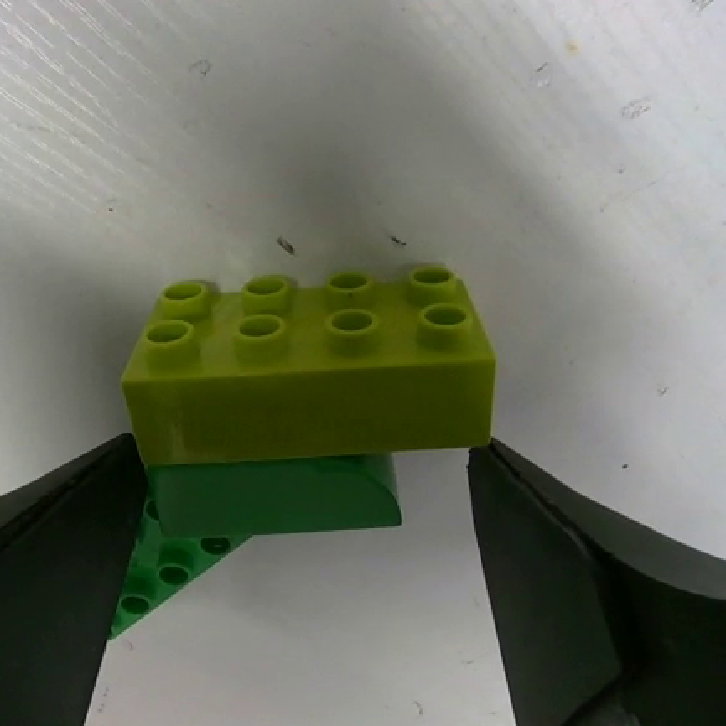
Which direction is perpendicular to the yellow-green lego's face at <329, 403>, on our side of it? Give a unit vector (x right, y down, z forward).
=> x=0.05, y=0.49, z=-0.87
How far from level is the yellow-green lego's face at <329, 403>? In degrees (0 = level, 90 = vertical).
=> 3°
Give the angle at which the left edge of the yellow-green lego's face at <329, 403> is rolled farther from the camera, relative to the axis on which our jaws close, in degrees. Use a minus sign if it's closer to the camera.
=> -1
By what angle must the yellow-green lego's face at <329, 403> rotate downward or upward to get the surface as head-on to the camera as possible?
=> Turn it up by 33°
